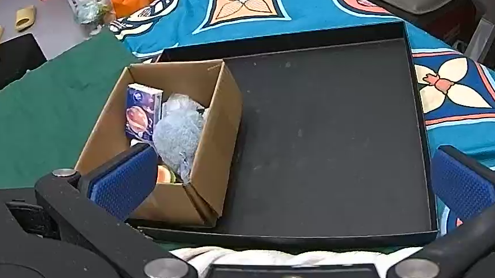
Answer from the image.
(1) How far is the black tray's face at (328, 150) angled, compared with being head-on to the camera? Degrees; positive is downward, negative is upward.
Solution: -36
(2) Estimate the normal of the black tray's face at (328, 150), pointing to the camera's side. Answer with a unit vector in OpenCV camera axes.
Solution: x=-0.25, y=-0.61, z=-0.75
